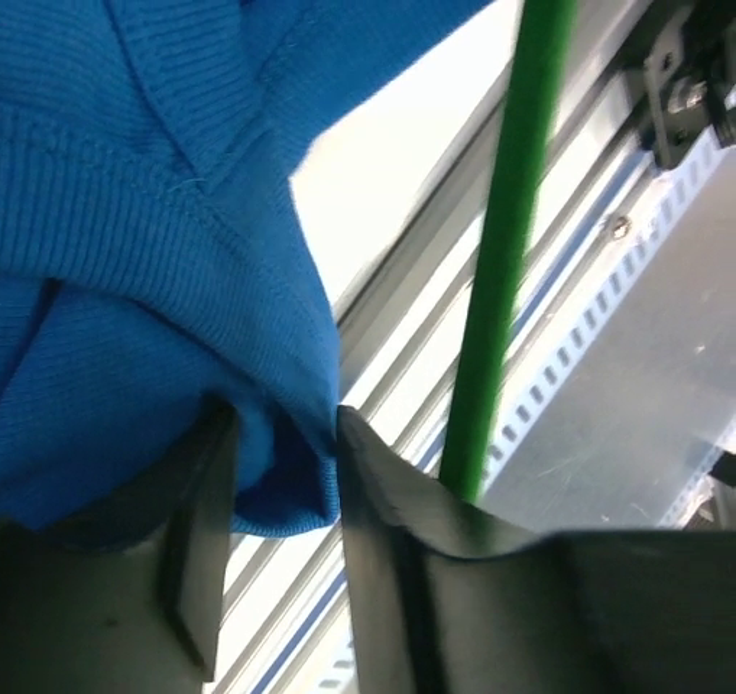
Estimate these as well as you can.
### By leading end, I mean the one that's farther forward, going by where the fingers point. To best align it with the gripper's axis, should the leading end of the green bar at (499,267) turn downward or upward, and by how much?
turn it 47° down

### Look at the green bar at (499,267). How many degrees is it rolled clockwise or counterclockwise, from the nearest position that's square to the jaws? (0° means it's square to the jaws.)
12° CW

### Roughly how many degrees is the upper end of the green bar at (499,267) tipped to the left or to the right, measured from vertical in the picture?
11° right

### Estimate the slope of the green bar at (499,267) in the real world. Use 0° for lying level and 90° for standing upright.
12°

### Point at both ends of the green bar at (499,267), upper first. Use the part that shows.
(548,0) and (456,498)

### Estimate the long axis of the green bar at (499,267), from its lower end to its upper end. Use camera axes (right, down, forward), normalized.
(0.16, -0.98, -0.10)

